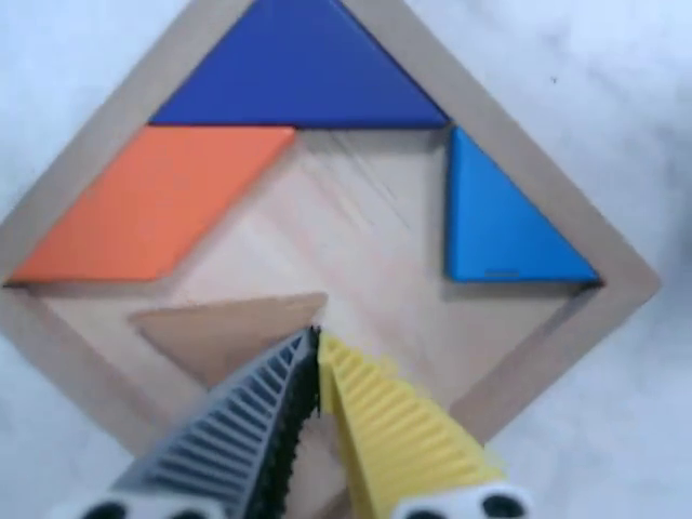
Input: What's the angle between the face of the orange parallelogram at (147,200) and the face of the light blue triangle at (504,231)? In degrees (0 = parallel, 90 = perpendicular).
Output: 2°.
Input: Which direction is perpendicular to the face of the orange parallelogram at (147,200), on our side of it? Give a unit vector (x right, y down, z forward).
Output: [-0.01, 0.14, -0.99]
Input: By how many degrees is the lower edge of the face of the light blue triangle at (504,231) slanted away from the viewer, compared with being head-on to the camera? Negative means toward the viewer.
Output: 3
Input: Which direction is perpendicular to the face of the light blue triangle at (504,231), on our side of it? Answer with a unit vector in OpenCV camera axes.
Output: [-0.03, 0.11, -0.99]
